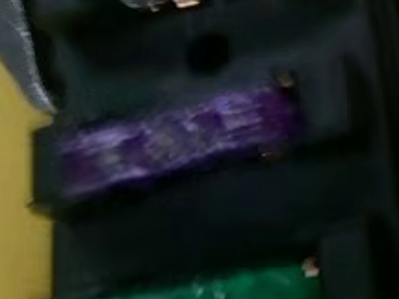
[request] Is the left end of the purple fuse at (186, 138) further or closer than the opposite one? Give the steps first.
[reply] Ends: left (59, 174); right (297, 107)
Axis, right to left (right, down, forward): [-0.86, 0.21, 0.47]
Result: Further
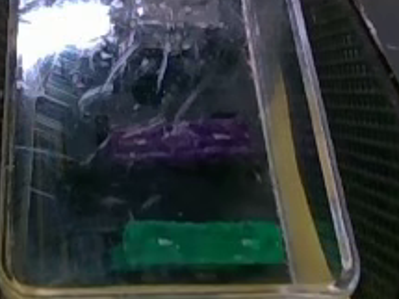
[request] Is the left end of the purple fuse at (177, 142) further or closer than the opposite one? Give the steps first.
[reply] Ends: left (104, 148); right (252, 136)
Axis, right to left (right, down, forward): [-0.98, 0.10, -0.19]
Result: Closer
